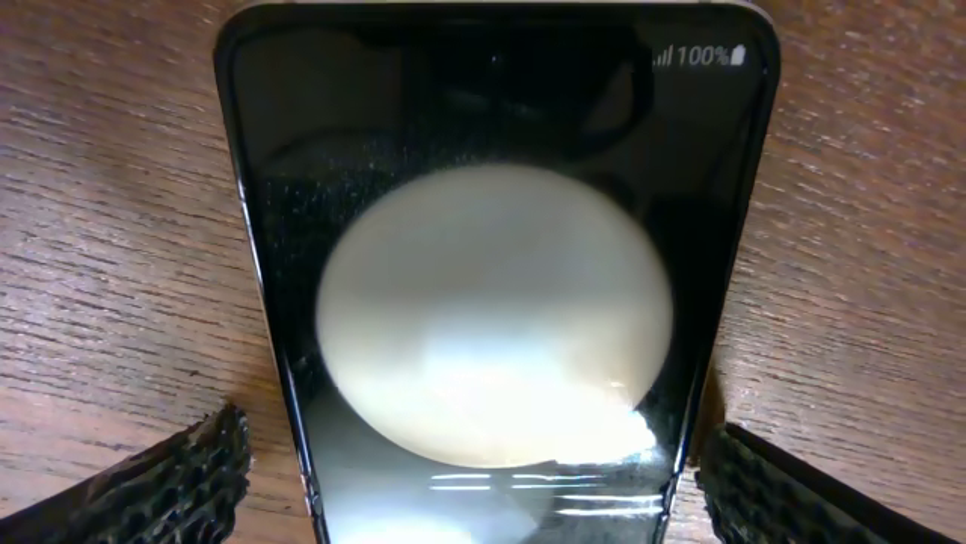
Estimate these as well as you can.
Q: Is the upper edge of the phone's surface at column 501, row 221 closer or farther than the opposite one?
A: Closer
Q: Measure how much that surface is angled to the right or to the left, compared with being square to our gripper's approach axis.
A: 1 degree to the right
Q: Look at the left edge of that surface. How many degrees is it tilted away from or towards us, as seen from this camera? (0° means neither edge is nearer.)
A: 3 degrees towards us
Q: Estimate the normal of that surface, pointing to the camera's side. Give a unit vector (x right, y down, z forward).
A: x=0.01, y=0.38, z=-0.93
